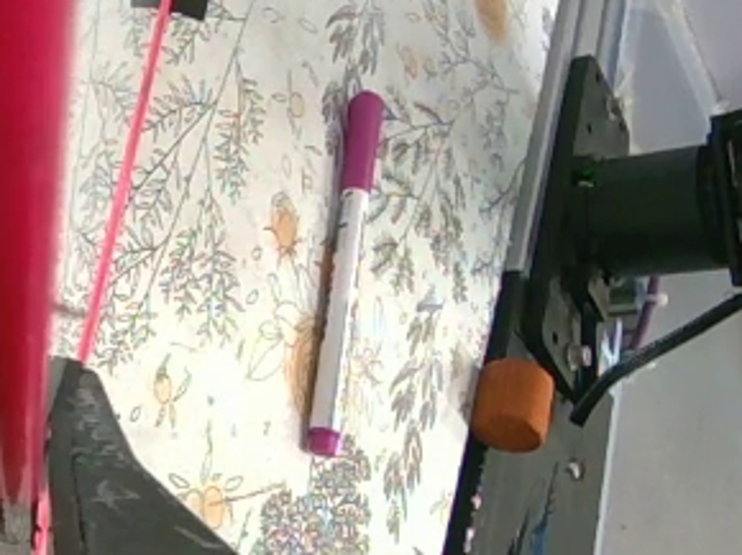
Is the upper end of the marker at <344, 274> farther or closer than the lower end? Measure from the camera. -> farther
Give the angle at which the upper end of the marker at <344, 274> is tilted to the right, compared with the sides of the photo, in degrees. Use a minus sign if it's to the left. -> 8
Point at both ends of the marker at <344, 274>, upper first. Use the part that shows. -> <368, 92> and <320, 455>
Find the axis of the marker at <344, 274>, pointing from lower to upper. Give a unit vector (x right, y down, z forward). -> x=0.11, y=-0.91, z=0.40
